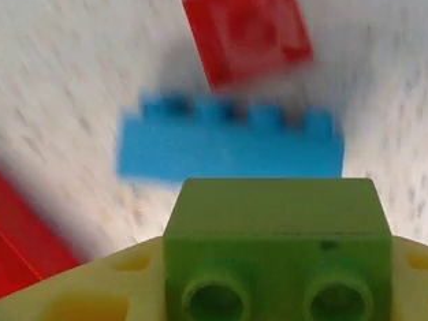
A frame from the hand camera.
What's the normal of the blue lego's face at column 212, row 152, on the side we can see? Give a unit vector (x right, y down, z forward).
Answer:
[-0.21, 0.20, -0.96]
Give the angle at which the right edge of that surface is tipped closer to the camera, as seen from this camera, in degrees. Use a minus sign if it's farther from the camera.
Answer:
13
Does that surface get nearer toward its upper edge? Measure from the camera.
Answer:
Yep.
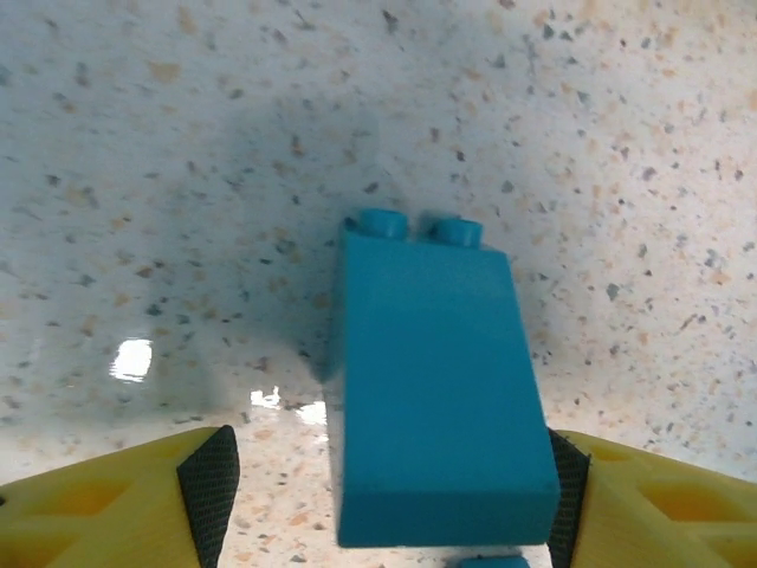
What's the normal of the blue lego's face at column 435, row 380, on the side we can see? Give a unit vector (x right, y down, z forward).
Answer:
[0.19, -0.46, -0.87]
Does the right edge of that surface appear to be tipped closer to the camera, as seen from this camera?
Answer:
Nope.
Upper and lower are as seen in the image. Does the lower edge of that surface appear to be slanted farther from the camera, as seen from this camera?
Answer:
Nope.
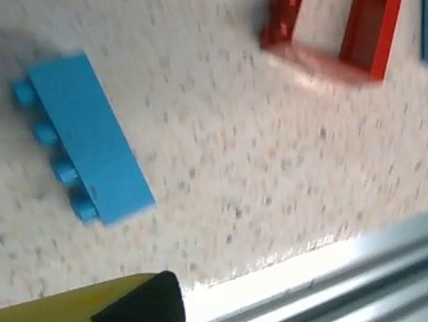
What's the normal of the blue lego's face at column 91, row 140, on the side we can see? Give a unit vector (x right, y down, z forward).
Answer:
[0.31, 0.04, -0.95]
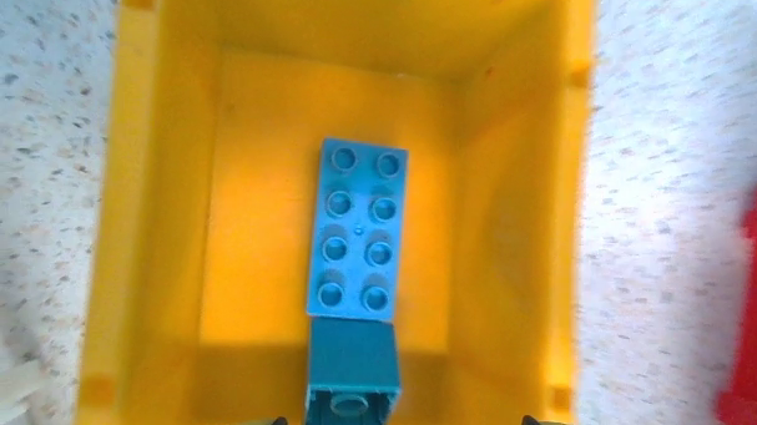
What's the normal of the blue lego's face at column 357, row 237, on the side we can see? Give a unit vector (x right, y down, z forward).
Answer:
[0.16, -0.10, -0.98]
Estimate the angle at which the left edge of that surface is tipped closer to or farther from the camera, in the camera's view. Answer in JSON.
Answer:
{"direction": "closer", "degrees": 7}
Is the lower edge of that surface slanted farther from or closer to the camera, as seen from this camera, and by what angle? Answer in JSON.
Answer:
{"direction": "closer", "degrees": 3}
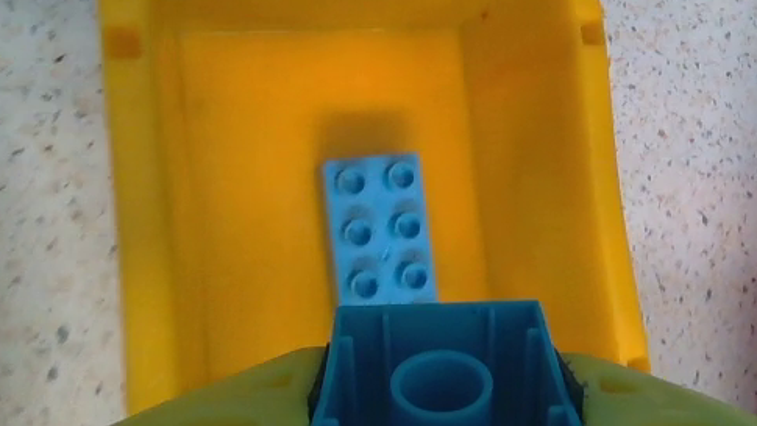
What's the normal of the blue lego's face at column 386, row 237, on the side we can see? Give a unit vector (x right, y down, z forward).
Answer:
[0.21, -0.03, -0.98]
